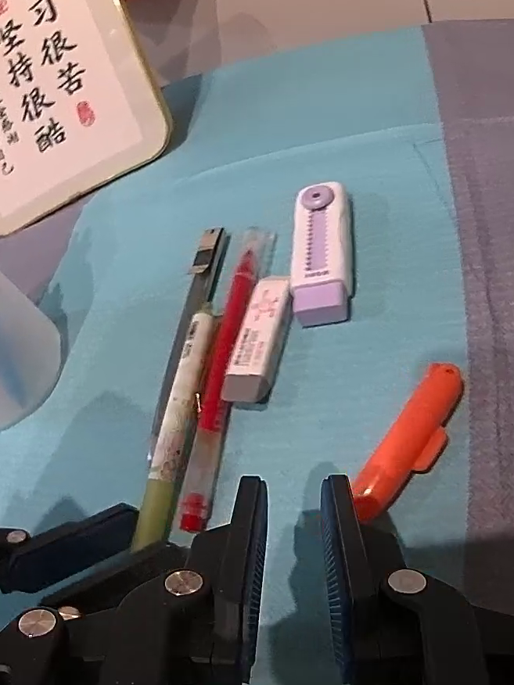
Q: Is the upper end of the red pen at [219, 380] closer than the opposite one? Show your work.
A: Ends: upper [254, 230]; lower [189, 532]
Axis, lower to upper (right, down, forward): [0.16, -0.85, 0.50]
Result: nope
